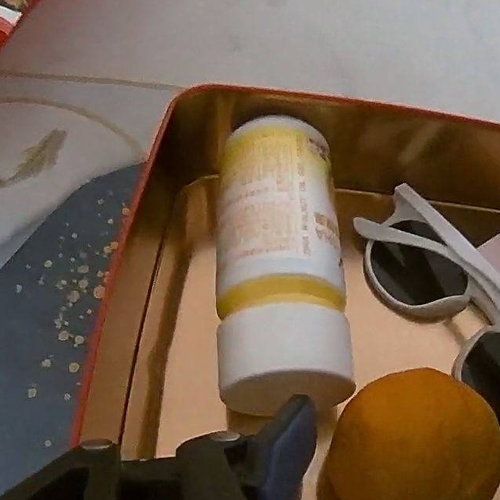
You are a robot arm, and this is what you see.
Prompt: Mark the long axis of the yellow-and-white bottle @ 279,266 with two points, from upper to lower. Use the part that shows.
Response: 268,116 and 297,416

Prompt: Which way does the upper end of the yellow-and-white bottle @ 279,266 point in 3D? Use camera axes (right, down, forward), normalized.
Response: x=-0.06, y=-0.85, z=0.52

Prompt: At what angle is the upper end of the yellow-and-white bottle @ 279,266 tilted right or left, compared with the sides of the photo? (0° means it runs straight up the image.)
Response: left by 6 degrees

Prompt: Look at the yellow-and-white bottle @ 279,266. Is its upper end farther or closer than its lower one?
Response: farther

